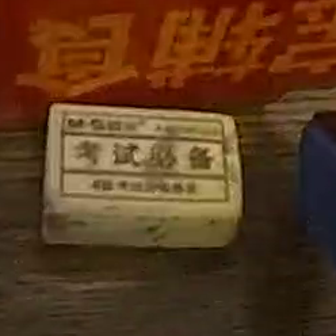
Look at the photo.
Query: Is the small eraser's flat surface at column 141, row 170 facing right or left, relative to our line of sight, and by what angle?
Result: right by 7 degrees
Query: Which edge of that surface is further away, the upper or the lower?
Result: upper
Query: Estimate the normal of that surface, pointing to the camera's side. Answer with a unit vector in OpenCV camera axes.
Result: x=0.13, y=-0.51, z=-0.85
